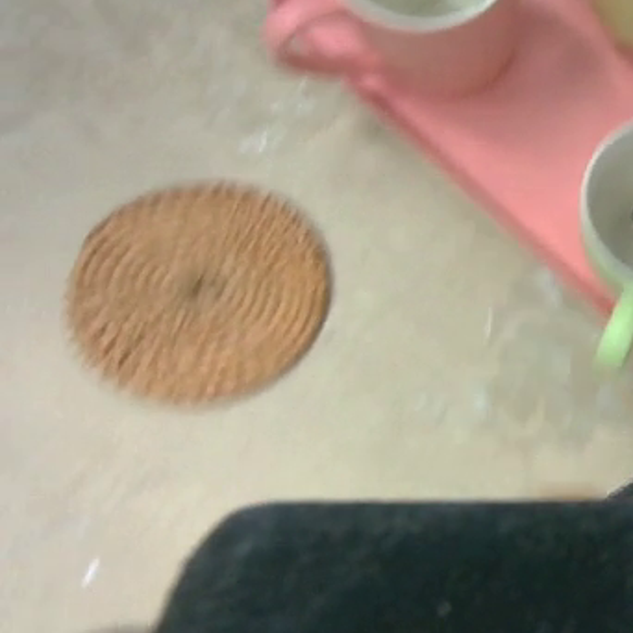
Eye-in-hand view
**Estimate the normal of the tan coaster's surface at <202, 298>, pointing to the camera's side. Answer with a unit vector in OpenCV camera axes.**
[-0.25, -0.15, -0.96]

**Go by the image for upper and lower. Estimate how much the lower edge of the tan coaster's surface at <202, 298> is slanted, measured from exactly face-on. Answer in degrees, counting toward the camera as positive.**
11

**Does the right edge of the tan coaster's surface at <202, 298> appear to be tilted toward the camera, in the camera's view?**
yes

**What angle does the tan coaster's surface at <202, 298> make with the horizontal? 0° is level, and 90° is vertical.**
0°

